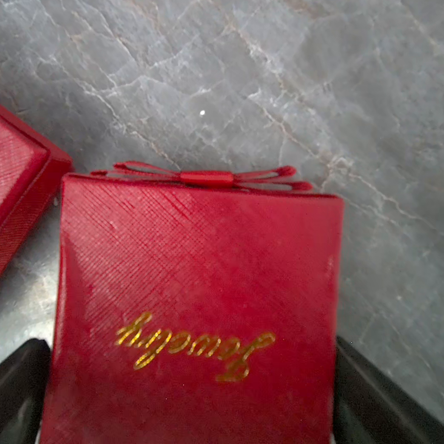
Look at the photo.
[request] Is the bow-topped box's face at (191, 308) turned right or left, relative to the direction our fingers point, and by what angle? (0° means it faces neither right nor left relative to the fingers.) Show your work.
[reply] Normal (right, down, forward): [0.14, 0.05, -0.99]
Fingers: [-0.11, -0.54, 0.83]
Result: 1 degree right
